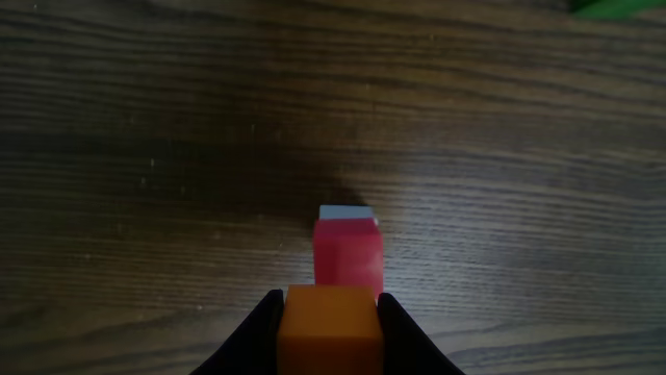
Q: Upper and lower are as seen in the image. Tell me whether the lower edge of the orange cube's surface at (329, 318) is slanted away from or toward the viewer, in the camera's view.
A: Toward
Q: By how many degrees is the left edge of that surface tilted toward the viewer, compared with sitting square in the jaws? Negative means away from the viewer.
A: 0
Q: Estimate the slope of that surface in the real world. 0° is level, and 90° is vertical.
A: 83°
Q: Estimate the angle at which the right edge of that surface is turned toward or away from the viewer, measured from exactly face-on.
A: 0°
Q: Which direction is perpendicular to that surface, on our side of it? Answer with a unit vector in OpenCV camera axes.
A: [0.00, -0.97, -0.25]
